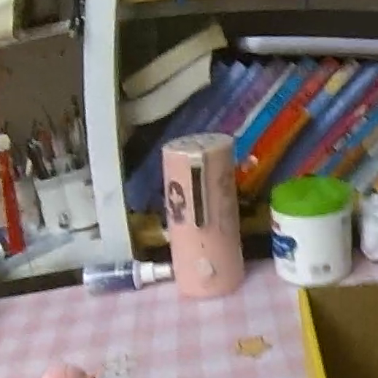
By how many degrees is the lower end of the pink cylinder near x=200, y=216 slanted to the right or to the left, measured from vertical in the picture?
Right by 6°

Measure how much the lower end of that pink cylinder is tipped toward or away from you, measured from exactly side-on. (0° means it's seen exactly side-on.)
Away by 21°

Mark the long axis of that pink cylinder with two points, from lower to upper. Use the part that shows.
x=212, y=297 and x=194, y=134

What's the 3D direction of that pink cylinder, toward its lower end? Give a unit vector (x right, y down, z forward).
[0.13, 0.94, 0.30]

